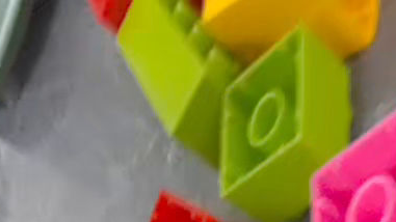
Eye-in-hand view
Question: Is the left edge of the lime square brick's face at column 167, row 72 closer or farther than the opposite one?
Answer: farther

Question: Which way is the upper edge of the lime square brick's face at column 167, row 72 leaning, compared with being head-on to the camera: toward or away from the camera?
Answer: away

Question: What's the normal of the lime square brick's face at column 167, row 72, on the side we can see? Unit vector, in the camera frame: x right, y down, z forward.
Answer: x=-0.77, y=-0.45, z=-0.45

